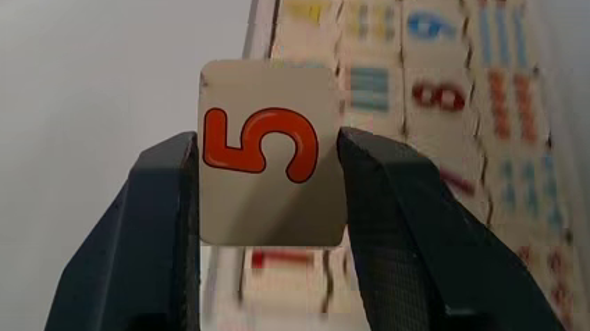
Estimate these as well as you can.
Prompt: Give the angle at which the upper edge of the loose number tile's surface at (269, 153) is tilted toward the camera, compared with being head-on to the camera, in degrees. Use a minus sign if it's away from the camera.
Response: -16

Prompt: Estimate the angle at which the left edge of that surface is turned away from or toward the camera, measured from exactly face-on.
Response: 4 deg toward

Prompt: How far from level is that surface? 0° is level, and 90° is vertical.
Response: 11 deg

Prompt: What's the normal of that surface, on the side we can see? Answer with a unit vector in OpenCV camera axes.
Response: x=0.11, y=-0.26, z=-0.96

